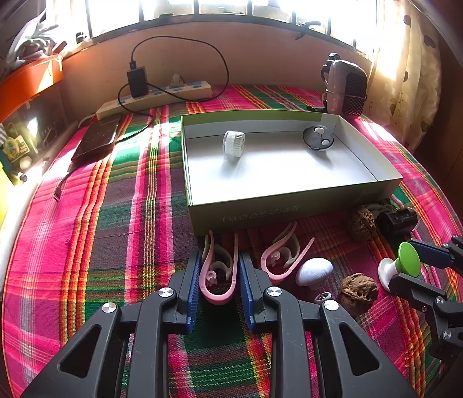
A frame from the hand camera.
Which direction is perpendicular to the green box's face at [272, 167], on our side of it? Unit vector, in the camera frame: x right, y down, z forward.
[0.04, -0.66, -0.75]
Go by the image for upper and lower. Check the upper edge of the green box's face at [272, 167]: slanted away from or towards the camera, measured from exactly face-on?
Away from the camera
